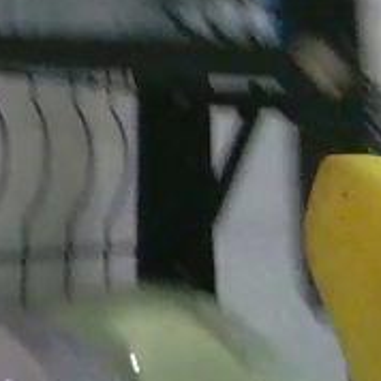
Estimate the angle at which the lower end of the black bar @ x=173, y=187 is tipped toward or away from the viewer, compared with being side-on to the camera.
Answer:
toward the viewer by 1°
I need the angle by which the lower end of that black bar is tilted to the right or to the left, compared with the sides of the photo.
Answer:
to the left by 1°
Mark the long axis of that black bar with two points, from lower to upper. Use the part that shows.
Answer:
x=172, y=288 and x=175, y=92
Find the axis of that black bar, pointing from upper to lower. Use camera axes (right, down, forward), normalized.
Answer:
[-0.06, 1.00, -0.02]
